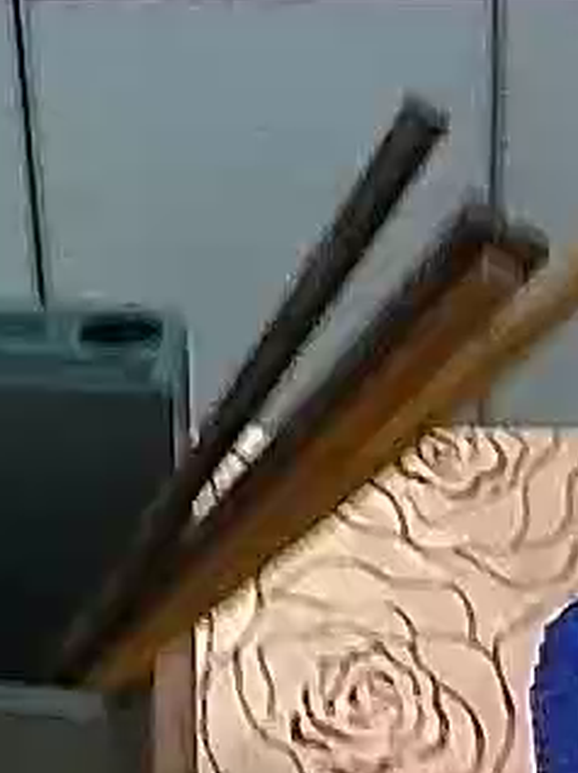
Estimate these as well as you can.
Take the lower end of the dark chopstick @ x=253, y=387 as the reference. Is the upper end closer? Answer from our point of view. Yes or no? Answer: Yes
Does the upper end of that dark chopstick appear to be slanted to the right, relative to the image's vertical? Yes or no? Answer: Yes
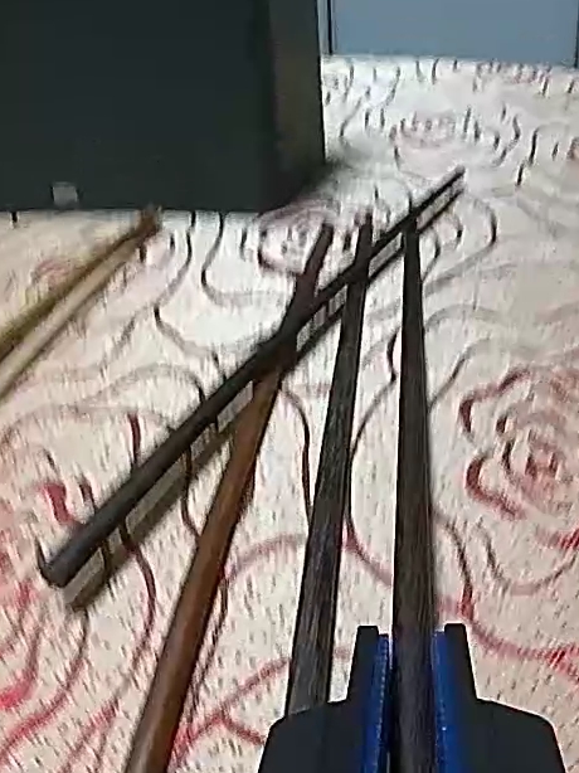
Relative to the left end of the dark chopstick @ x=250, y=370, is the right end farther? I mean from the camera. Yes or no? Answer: Yes
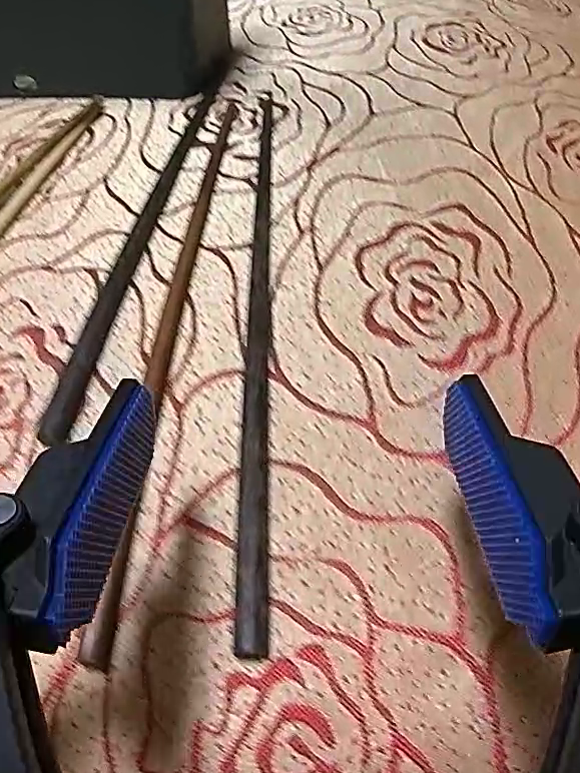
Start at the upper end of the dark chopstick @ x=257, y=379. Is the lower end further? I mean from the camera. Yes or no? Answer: No
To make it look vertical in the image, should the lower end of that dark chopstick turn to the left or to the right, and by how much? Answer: Turn it right by 2°
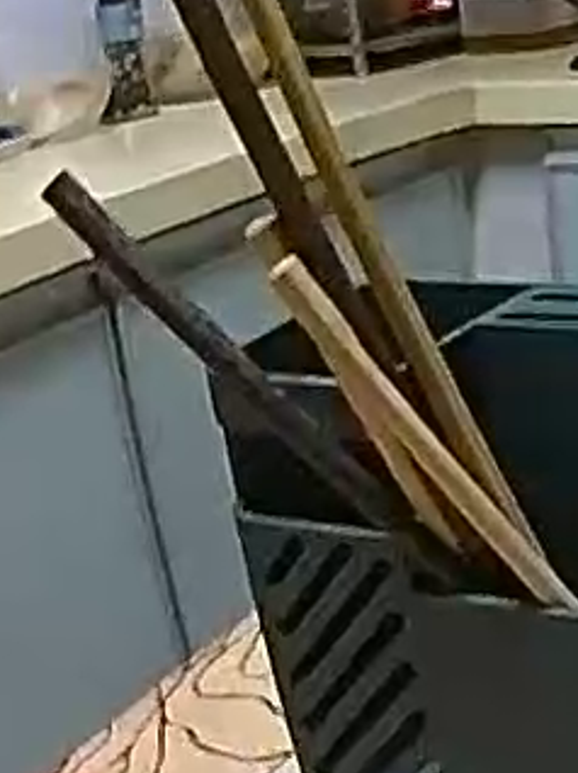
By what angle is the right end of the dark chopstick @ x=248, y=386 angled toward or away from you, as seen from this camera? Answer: Away by 7°
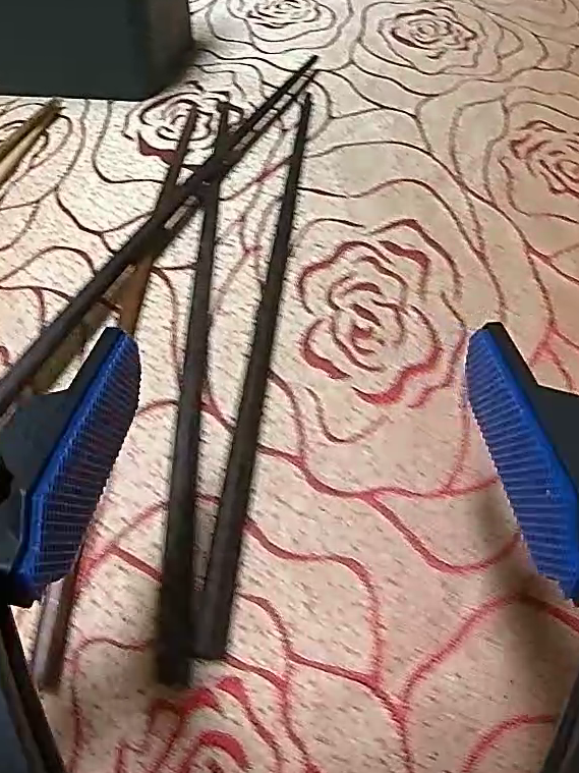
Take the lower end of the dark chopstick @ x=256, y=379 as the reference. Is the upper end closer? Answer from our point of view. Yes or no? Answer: No
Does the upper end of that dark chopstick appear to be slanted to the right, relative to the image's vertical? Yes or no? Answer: Yes
